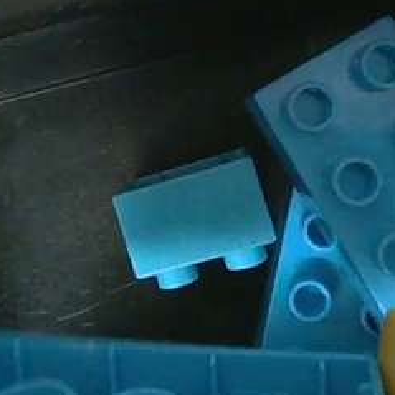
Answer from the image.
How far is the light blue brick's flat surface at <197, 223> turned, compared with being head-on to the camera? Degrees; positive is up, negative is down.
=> -8
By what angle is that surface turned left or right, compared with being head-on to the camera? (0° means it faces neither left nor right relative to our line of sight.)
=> left by 3 degrees
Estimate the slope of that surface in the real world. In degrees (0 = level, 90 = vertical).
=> 1 degree
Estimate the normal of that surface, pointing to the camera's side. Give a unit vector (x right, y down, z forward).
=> [-0.04, 0.10, -0.99]
